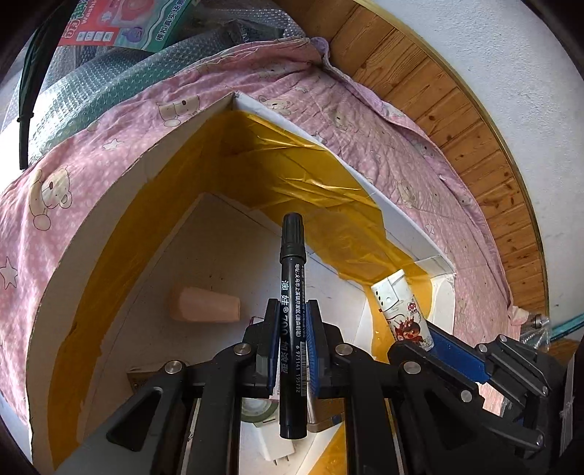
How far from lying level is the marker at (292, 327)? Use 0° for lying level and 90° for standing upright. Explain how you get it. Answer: Ends: lower (293, 439); upper (292, 212)
Axis, upper to lower (right, down, forward): (0.00, 0.84, -0.54)
Up: (0.42, -0.30, -0.85)
Result: 12 deg.
